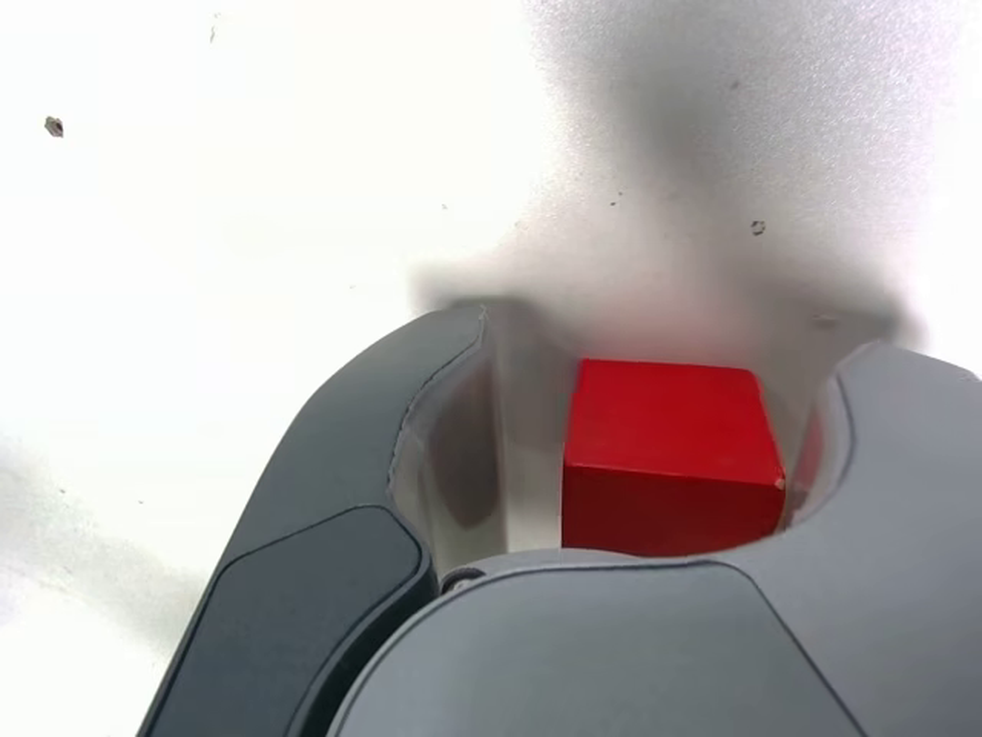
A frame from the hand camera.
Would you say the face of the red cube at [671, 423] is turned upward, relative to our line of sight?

yes

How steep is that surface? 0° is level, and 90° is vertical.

87 degrees

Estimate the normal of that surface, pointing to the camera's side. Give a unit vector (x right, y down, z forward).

[-0.05, -0.87, -0.49]

